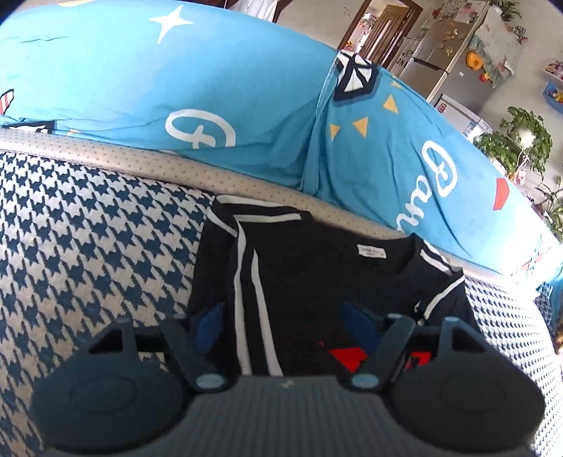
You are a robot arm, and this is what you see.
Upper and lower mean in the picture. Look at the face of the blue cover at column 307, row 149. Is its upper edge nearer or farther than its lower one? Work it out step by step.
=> Normal (right, down, forward): (0.12, 0.45, -0.89)
Result: nearer
